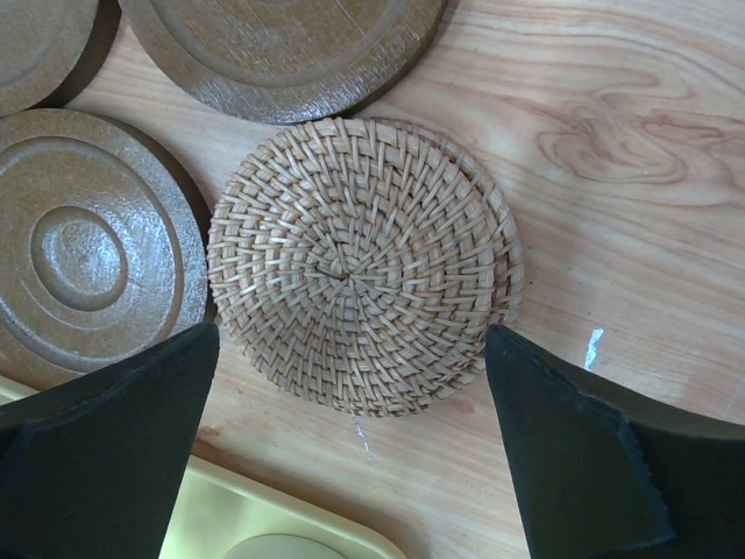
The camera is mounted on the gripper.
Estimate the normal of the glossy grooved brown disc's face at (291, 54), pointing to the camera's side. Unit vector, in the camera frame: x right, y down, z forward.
x=-0.16, y=0.29, z=-0.94

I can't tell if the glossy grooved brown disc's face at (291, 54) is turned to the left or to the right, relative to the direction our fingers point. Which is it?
to the left

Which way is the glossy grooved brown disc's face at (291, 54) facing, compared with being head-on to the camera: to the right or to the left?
to the left

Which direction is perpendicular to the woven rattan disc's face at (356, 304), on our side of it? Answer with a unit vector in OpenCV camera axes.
x=-0.14, y=0.25, z=-0.96

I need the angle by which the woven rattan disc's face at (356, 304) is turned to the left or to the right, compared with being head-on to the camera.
11 deg to the left

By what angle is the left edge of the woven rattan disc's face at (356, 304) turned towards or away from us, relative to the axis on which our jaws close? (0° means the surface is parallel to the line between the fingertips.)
9 deg away from us

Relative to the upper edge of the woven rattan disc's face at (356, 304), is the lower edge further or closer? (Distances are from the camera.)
further

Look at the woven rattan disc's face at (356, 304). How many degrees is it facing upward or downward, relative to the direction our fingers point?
35 deg upward

